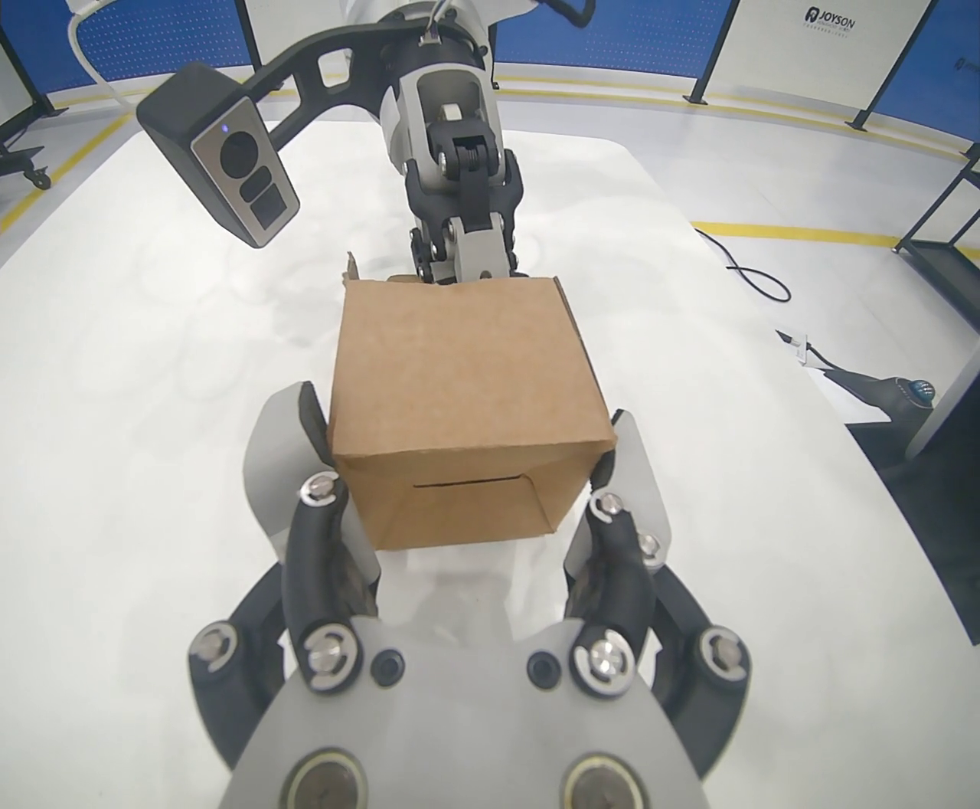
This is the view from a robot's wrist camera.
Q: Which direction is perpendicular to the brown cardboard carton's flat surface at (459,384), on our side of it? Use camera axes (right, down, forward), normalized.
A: [0.09, -0.56, -0.82]
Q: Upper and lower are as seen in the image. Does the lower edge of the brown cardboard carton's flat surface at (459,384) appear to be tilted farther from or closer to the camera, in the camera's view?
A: Closer
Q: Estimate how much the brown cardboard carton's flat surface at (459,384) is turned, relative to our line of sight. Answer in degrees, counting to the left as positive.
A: -2
